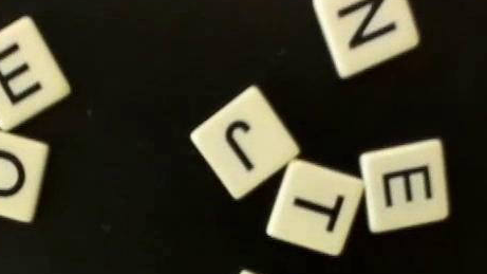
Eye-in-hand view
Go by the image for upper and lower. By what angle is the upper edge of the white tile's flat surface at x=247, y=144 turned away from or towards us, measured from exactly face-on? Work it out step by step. Normal (right, down, forward): (0.05, 0.03, -1.00)
Result: 2 deg towards us
